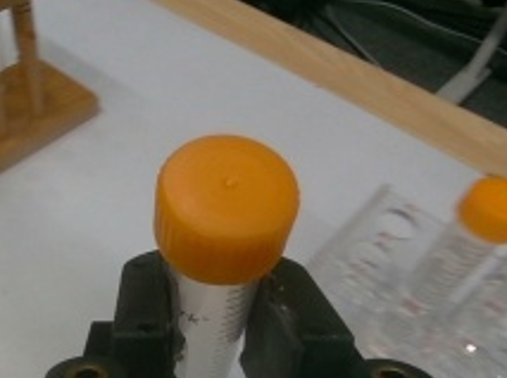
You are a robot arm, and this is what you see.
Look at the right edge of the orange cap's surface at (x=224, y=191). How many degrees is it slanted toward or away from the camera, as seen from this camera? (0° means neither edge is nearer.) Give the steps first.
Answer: Normal (right, down, forward): x=0.11, y=-0.59, z=-0.80
Result: Away by 5 degrees.
